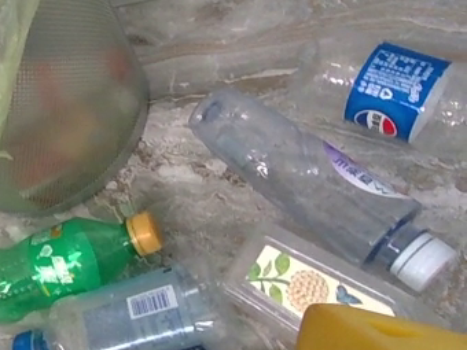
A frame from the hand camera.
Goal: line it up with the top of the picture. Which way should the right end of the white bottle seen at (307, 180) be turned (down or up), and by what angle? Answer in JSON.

{"turn": "up", "degrees": 37}

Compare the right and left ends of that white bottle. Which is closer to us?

The right end

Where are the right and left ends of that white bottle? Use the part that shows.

(435, 277) and (202, 100)

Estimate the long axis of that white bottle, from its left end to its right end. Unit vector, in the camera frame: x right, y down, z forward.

x=0.69, y=0.61, z=-0.39

